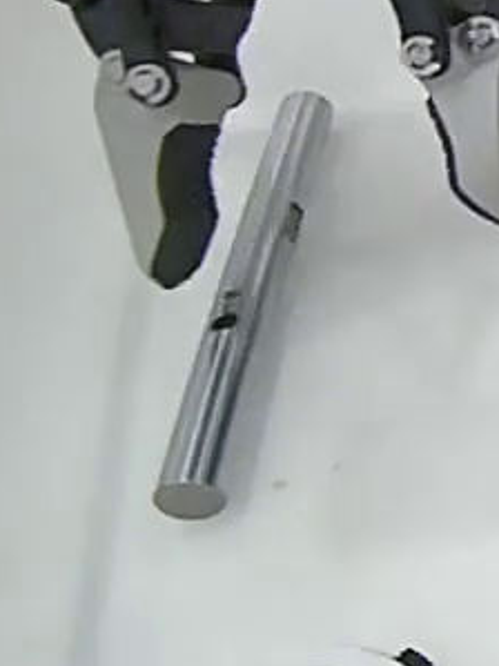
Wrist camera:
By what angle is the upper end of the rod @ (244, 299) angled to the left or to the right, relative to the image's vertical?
18 deg right

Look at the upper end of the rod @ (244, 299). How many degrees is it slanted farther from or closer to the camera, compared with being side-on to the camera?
48 deg farther

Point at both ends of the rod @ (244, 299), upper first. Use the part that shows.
(314, 95) and (175, 519)

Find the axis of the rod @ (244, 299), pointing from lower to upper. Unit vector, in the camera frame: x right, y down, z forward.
x=0.15, y=-0.68, z=0.72

